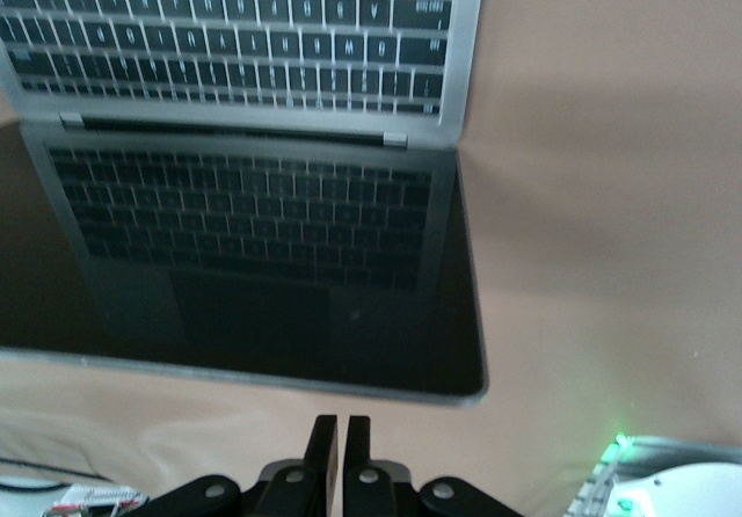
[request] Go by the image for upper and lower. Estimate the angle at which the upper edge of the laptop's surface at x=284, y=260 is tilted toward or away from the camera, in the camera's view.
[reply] 57° away.
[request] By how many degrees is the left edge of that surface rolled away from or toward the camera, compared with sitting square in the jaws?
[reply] 2° toward.
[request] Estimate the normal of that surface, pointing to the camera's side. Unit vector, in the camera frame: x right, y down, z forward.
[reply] x=0.03, y=-0.84, z=-0.55
